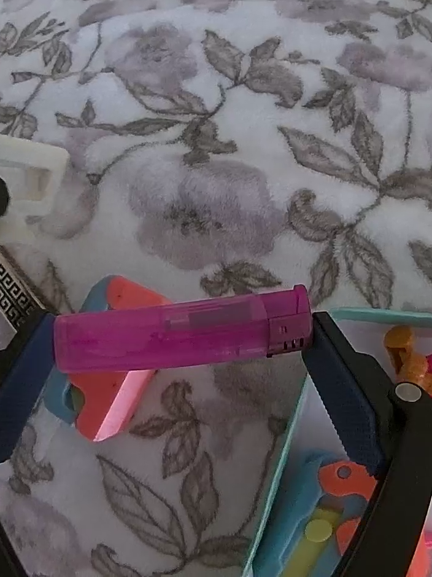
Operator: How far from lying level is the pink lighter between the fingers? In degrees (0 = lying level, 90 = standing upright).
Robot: 3 degrees
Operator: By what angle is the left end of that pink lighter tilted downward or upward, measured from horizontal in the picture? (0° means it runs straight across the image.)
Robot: down by 7 degrees
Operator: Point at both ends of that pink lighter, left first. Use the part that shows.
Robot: (54,346) and (312,316)
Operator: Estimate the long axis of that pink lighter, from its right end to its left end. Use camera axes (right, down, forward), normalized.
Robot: x=-0.99, y=0.14, z=0.03
